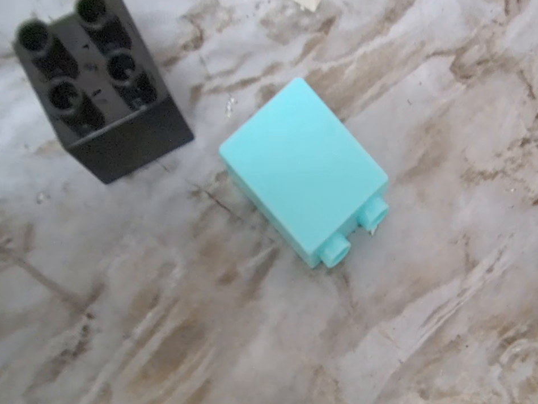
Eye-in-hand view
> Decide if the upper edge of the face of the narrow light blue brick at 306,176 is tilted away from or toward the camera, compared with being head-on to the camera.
away
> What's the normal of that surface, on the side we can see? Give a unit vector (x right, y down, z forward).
x=-0.15, y=-0.39, z=-0.91
